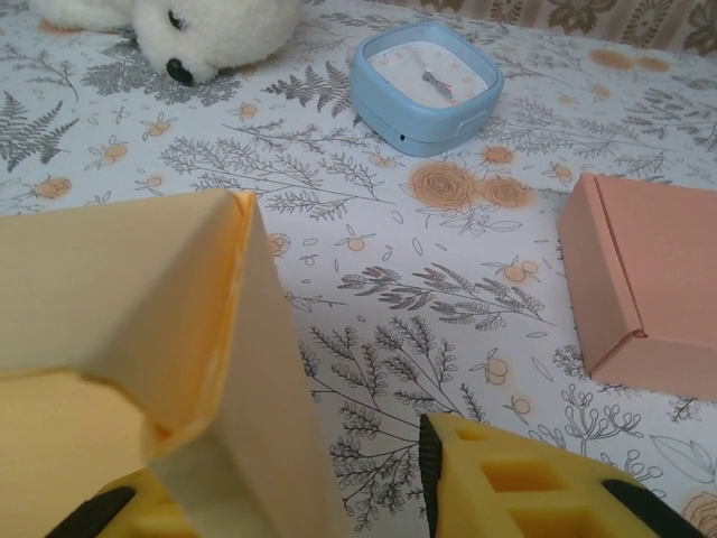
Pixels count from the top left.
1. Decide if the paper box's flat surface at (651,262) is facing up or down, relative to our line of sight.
Up.
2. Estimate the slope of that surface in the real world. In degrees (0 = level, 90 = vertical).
1°.
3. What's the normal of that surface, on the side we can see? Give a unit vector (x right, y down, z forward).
x=0.04, y=-0.62, z=-0.78
